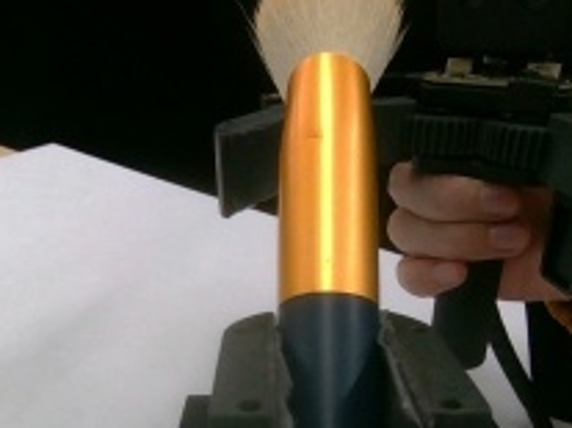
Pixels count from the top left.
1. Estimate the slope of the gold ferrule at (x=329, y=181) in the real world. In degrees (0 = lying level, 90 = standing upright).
41 degrees
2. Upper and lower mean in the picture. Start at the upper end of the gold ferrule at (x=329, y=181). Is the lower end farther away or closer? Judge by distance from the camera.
Closer
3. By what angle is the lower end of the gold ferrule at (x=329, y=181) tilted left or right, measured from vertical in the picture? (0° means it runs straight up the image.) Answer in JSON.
{"direction": "none", "degrees": 0}
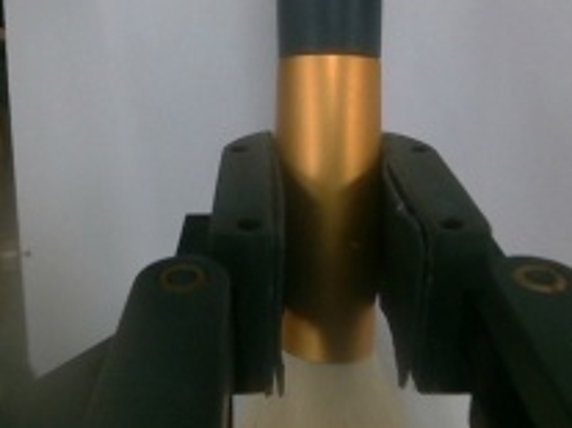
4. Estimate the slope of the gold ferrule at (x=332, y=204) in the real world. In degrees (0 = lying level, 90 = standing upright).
16 degrees
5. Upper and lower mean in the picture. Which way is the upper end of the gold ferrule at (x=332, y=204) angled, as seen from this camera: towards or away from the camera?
Towards
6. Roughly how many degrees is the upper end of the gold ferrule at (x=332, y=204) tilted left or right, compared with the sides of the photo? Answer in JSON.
{"direction": "right", "degrees": 1}
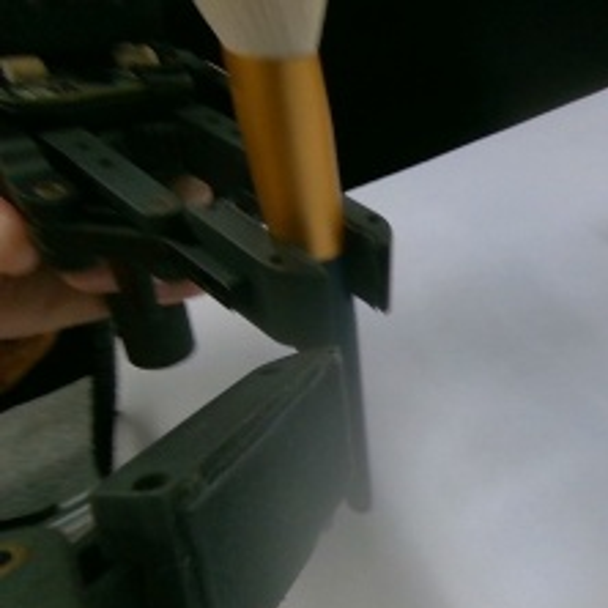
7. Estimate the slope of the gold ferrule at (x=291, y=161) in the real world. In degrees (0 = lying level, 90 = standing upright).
75 degrees
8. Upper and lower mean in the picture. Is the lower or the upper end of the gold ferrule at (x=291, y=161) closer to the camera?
The upper end
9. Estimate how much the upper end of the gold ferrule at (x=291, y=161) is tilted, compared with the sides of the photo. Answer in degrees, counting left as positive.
12
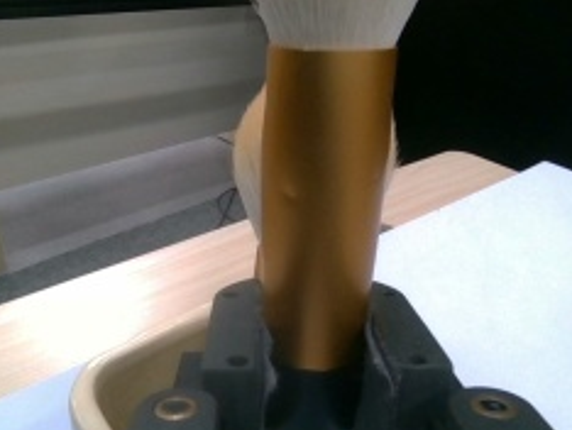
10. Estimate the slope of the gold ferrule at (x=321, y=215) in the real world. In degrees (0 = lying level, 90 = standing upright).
77 degrees
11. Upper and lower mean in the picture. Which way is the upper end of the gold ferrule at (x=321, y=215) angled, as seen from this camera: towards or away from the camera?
Towards
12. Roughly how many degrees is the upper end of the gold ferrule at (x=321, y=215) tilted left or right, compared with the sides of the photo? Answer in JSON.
{"direction": "right", "degrees": 5}
